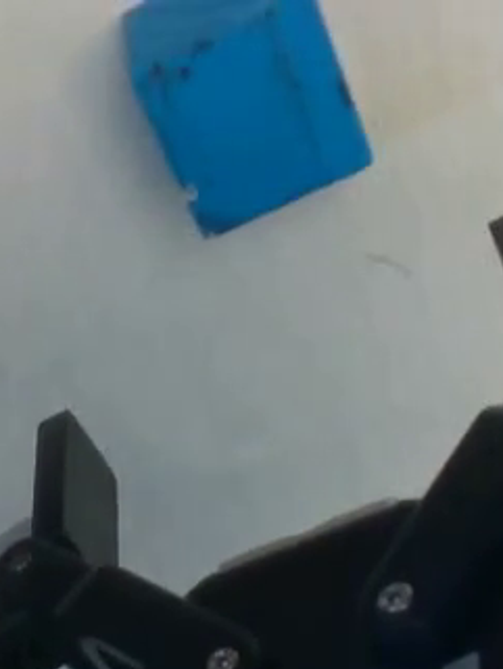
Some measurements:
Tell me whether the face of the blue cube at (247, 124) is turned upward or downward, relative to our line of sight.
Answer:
down
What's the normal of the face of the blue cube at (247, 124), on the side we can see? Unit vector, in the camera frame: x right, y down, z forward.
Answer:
x=0.05, y=0.46, z=-0.89
